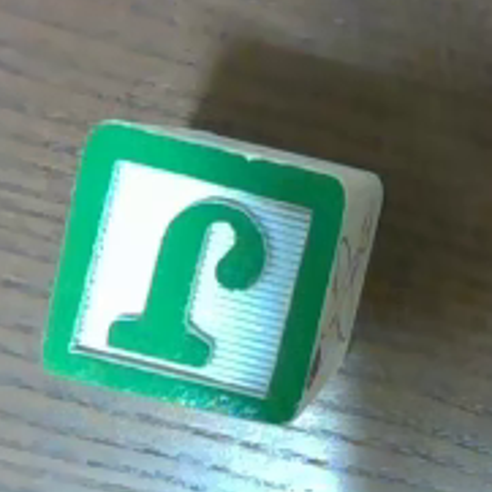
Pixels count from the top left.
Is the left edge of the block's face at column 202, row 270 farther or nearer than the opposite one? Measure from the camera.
Farther
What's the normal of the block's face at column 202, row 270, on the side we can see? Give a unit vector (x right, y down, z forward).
x=-0.29, y=0.07, z=-0.96
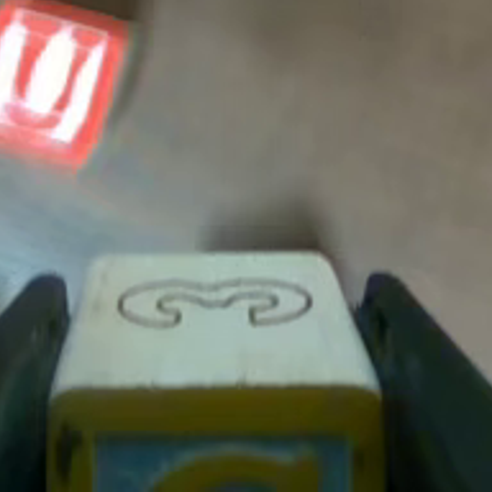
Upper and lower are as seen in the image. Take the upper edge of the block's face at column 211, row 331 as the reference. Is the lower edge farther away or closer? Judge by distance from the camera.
Closer
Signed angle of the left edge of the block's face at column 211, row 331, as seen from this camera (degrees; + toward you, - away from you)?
0
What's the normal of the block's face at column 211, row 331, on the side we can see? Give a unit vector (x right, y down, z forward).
x=0.01, y=-0.94, z=-0.35
